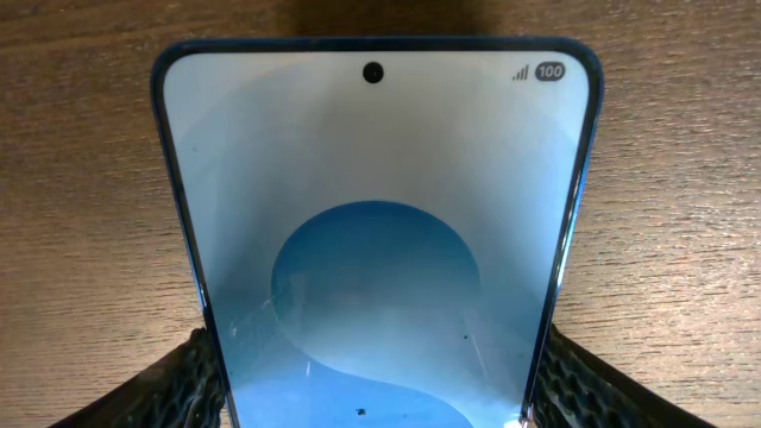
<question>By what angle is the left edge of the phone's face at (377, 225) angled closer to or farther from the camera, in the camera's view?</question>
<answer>2 deg farther.</answer>
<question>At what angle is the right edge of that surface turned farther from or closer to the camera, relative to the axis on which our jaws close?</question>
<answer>1 deg closer.</answer>
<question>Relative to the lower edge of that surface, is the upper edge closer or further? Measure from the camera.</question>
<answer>Closer.</answer>
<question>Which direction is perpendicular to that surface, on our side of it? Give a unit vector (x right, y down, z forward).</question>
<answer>x=-0.02, y=0.40, z=-0.92</answer>
